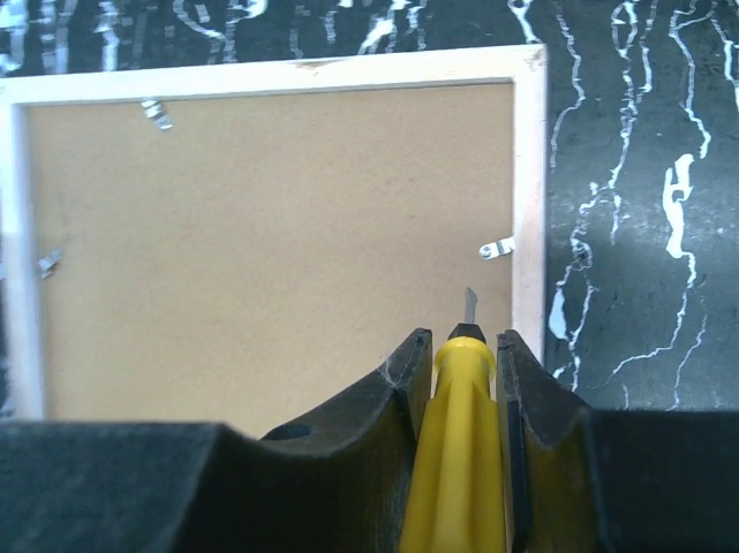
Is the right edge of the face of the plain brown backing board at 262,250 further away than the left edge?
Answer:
no
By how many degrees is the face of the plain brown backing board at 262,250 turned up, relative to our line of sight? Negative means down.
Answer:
-1
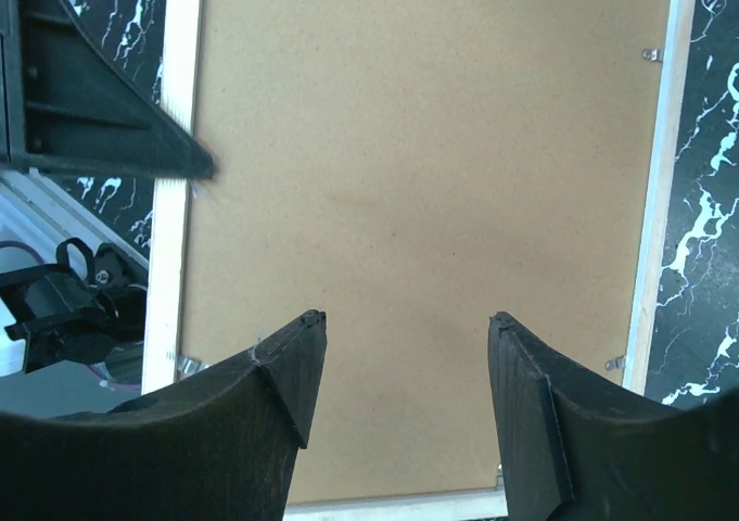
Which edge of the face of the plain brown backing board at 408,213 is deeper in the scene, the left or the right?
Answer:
the right edge
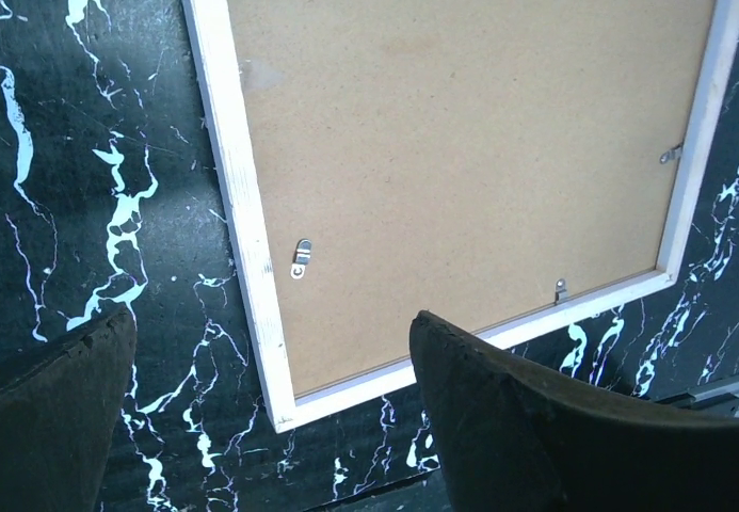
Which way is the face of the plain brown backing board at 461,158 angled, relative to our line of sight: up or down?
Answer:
down
